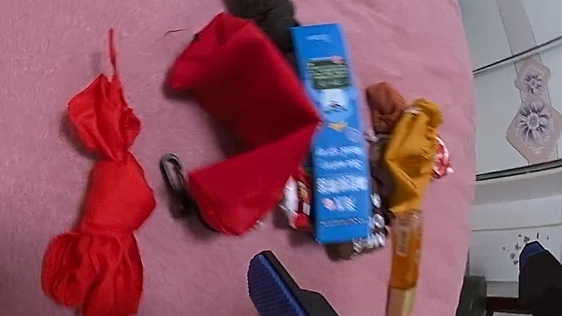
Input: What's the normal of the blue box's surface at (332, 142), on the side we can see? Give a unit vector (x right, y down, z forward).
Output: (0.10, -0.11, -0.99)
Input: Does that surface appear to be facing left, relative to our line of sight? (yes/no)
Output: No
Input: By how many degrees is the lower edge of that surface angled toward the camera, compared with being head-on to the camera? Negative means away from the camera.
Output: 9
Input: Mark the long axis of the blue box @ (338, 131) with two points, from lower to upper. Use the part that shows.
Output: (344, 242) and (317, 23)
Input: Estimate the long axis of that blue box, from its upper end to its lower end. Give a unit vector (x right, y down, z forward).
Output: (0.09, 0.99, -0.10)
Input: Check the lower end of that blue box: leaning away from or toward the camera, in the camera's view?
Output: Toward
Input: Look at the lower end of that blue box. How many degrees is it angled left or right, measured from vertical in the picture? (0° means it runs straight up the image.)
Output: 7° right
